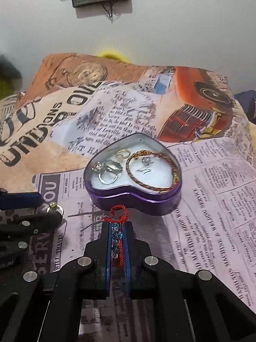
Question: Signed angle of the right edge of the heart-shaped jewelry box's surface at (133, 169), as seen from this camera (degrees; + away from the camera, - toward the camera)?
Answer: 2

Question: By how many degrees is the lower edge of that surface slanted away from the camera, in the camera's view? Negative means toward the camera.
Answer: -46

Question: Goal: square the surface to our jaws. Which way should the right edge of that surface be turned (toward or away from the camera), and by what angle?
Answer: Turn it 4° away from the camera.

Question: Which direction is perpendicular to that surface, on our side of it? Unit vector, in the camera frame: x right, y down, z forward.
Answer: x=0.00, y=-0.71, z=-0.71

